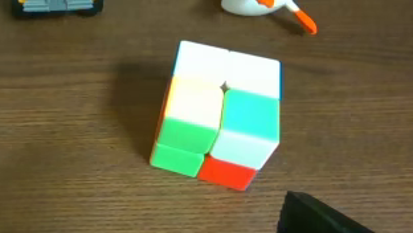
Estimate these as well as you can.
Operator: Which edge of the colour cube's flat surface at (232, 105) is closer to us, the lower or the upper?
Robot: the lower edge
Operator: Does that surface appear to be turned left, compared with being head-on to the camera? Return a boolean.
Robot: false
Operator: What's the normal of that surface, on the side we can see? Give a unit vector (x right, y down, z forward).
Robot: (0.24, -0.54, -0.80)
